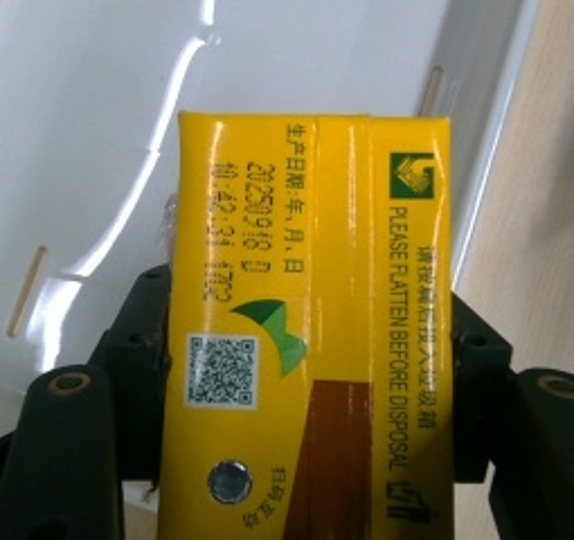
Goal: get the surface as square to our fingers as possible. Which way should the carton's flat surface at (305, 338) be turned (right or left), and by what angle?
turn it 1° left
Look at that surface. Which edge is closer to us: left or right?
left
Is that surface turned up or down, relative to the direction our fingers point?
up
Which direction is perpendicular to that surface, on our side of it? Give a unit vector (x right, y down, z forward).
(0.11, -0.10, -0.99)
